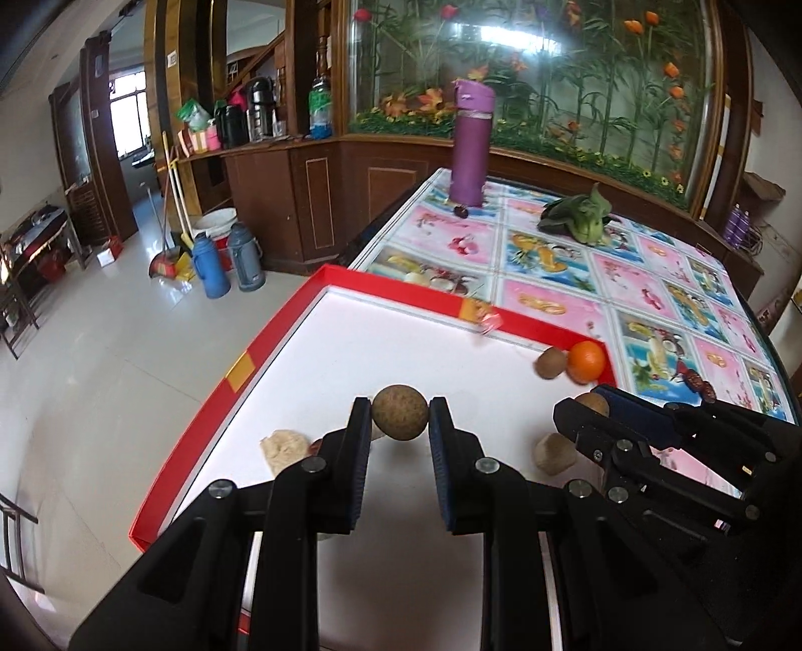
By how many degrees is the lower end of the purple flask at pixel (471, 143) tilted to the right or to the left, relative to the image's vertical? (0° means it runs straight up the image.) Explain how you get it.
Ends: lower (465, 206); upper (475, 80)
Result: left by 5 deg
